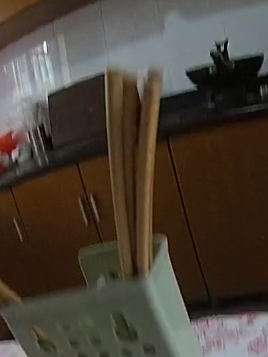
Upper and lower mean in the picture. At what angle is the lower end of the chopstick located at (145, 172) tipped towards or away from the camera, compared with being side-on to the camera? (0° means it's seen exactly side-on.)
37° away

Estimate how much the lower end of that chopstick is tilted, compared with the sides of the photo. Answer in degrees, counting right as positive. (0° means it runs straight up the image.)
-3

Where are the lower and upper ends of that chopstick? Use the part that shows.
(144, 275) and (155, 70)

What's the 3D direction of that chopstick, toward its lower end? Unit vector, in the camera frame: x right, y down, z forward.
[0.00, 0.81, 0.58]

